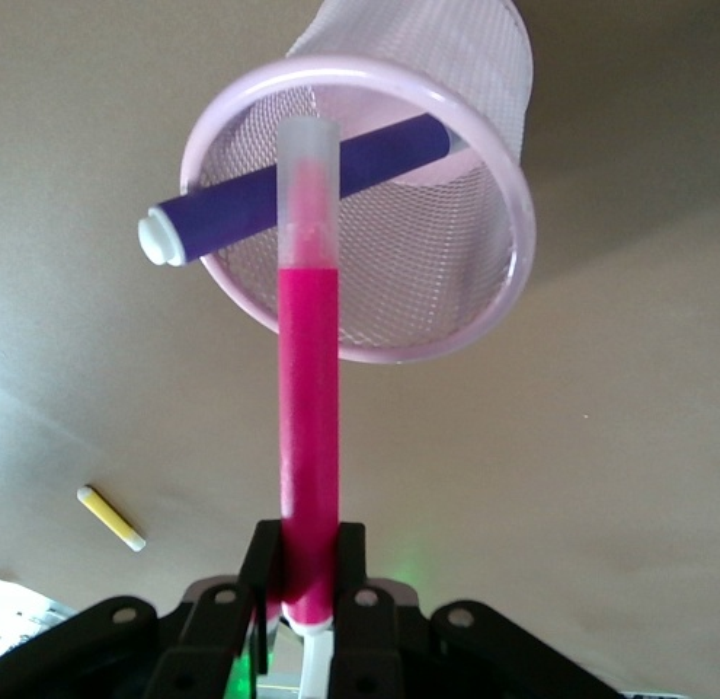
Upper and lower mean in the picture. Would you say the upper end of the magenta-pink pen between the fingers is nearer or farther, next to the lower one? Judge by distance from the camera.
nearer
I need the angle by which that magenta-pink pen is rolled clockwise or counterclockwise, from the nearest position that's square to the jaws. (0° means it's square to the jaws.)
1° clockwise
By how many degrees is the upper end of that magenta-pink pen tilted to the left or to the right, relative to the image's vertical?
0°
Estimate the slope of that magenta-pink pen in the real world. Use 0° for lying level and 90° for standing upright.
38°
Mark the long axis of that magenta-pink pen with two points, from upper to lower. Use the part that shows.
309,117 and 310,634
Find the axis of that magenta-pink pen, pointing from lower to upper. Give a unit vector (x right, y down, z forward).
[0.01, -0.99, -0.16]
